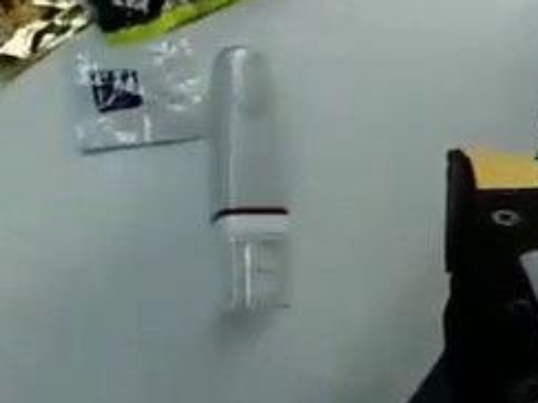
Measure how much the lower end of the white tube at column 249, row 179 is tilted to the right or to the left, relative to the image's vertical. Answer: Right by 5 deg
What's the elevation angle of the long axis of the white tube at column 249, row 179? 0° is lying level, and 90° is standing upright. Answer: 0 deg
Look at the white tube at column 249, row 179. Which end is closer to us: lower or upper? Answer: Lower
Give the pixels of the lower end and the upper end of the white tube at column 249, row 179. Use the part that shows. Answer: column 260, row 309 and column 235, row 46
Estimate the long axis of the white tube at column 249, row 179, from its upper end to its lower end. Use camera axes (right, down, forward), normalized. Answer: (0.12, 0.96, -0.27)
